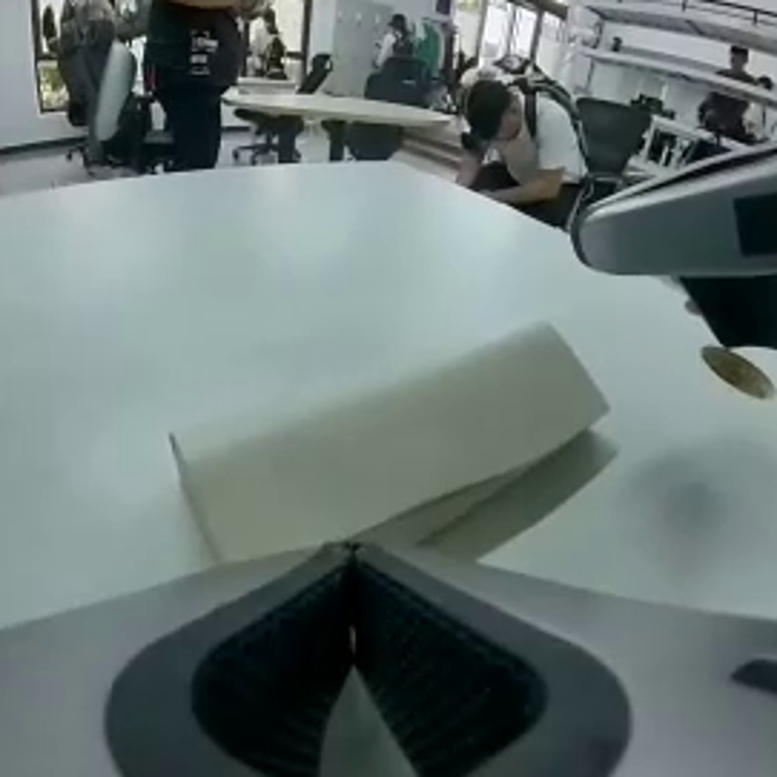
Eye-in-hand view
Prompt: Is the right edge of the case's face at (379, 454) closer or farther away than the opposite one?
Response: Farther away

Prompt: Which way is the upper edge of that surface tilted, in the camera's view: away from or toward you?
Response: Away from me

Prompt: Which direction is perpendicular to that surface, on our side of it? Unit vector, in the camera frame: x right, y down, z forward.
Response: x=0.24, y=-0.41, z=-0.88

